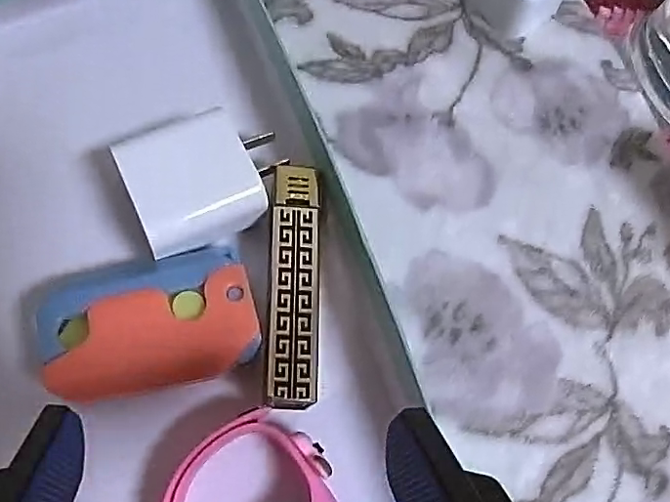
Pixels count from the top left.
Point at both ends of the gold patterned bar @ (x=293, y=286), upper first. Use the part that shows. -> (x=297, y=164) and (x=288, y=408)
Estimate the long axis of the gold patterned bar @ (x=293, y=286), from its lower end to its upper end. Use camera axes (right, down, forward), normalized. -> x=0.01, y=-0.93, z=0.36
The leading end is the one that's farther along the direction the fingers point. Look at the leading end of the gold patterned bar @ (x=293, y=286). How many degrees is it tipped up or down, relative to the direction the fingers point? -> Up by 55°.
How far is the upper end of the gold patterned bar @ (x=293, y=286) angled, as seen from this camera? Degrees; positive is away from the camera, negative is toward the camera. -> 19
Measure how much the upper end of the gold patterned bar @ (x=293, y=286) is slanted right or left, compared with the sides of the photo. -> Right by 2°.
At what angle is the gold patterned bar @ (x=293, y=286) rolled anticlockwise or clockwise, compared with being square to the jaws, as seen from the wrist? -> Clockwise by 5°.
